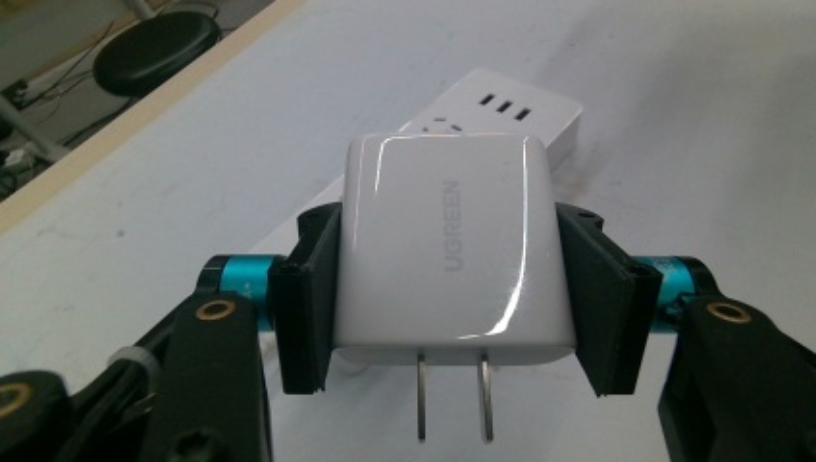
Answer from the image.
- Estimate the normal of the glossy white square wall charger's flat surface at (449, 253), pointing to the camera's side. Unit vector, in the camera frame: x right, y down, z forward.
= x=-0.07, y=-0.39, z=-0.92
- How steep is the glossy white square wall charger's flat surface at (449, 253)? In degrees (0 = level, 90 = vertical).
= 14 deg.
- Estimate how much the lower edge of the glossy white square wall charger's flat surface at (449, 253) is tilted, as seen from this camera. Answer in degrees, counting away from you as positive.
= -20
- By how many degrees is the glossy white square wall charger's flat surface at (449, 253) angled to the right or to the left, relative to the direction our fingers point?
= 6 deg left.
